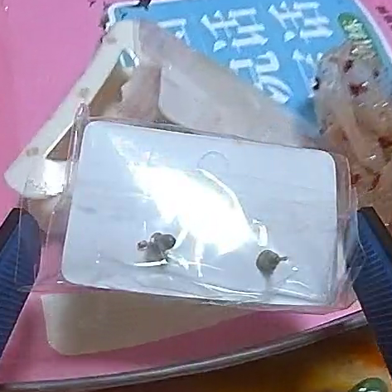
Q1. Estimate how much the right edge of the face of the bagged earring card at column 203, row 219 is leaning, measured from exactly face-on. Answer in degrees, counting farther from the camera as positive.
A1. 6

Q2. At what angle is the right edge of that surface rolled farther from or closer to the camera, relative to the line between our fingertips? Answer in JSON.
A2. {"direction": "farther", "degrees": 3}

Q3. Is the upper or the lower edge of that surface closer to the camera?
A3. lower

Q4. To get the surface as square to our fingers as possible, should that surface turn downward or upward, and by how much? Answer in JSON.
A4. {"turn": "down", "degrees": 45}

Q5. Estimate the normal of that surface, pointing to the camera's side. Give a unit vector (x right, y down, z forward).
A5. [0.08, -0.31, -0.95]

